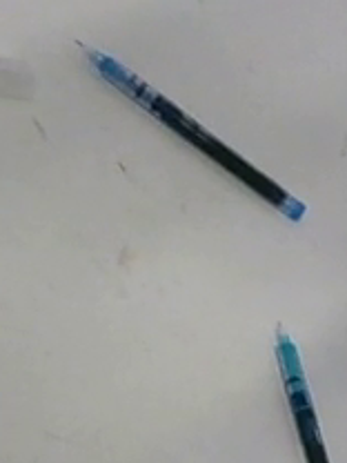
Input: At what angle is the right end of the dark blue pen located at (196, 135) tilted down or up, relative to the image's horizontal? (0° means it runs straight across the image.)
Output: 37° down
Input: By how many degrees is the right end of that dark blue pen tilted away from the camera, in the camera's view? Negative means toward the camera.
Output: 3
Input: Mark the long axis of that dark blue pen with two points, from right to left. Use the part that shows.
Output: (301, 215) and (76, 43)
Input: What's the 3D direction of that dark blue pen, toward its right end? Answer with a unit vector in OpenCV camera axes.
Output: x=0.83, y=0.55, z=0.08
